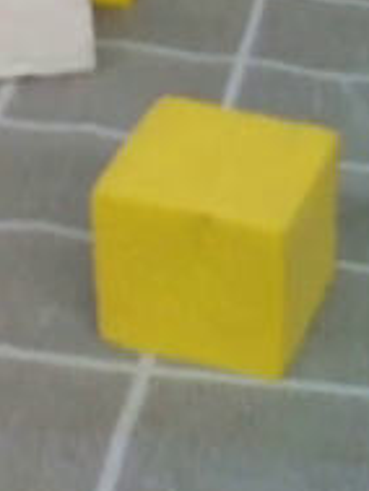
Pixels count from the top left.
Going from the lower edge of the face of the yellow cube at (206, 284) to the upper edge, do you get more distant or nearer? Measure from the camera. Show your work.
Normal (right, down, forward): (-0.33, 0.54, -0.77)
Result: Nearer.

